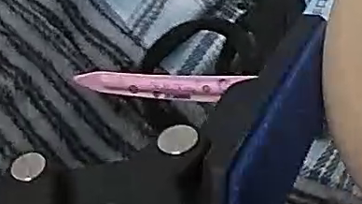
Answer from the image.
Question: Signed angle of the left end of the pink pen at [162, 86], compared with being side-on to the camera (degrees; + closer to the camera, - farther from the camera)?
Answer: 2

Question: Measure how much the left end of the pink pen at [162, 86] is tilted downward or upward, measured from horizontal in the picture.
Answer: up by 2 degrees

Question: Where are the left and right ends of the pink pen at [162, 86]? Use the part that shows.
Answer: [73, 82] and [252, 86]

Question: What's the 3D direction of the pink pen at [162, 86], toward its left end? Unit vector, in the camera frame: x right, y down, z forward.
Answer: x=-1.00, y=0.04, z=-0.06

